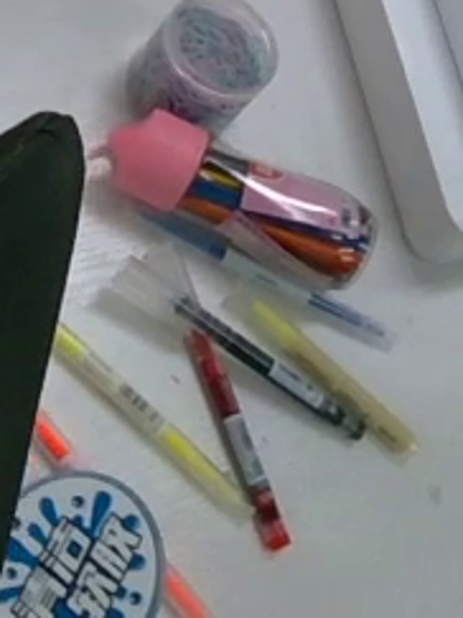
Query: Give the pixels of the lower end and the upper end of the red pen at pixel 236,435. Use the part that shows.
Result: 281,549 and 194,329
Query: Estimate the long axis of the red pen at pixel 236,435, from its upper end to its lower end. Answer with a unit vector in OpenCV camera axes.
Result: [0.39, 0.91, -0.11]
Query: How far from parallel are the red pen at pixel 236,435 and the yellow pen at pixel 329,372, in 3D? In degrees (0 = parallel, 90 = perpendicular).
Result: 30 degrees.
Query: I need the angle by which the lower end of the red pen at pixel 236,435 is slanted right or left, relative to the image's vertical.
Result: Right by 21 degrees.
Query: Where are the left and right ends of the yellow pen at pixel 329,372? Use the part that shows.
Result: 246,300 and 415,447
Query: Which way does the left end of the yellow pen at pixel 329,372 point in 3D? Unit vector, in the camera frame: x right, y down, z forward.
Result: [-0.75, -0.64, -0.15]
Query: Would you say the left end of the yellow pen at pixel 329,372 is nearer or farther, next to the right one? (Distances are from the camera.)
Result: Nearer.
